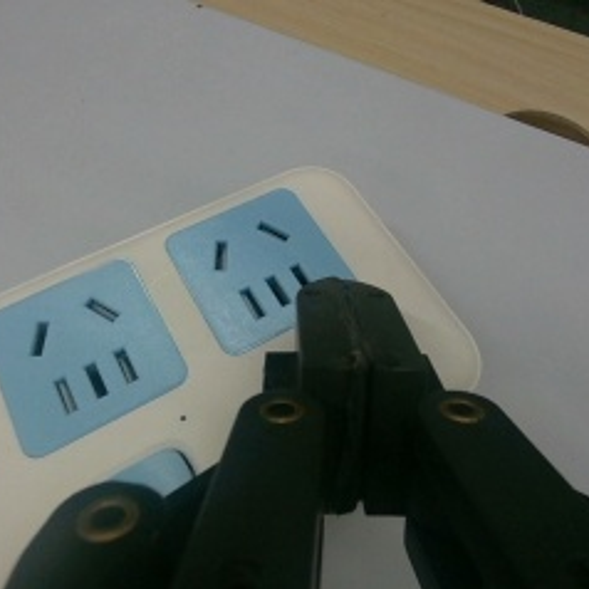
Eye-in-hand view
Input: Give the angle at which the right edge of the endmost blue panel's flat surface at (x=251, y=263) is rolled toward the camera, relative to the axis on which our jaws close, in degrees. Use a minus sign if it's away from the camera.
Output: -2
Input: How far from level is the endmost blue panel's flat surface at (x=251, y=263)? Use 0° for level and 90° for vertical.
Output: 1°
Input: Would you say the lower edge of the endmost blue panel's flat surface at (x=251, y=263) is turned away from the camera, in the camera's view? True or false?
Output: False
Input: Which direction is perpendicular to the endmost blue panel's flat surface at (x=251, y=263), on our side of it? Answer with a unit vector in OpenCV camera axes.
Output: (0.05, -0.47, -0.88)
